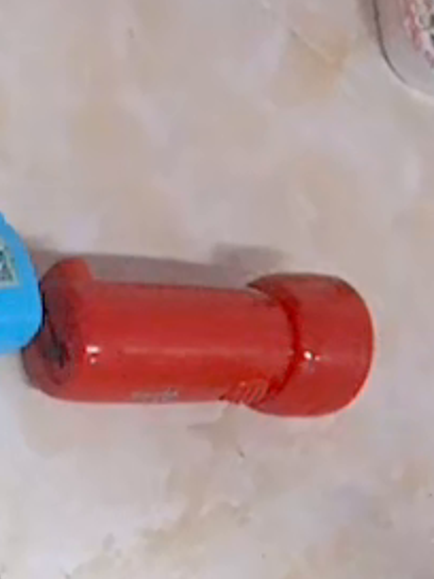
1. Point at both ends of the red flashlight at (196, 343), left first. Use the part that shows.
(27, 336) and (372, 351)
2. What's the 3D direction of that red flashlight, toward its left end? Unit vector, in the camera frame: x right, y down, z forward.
[-0.74, -0.06, -0.67]
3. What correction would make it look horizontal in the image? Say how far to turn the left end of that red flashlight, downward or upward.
Turn it downward by 3°
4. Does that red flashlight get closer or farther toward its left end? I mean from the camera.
Closer
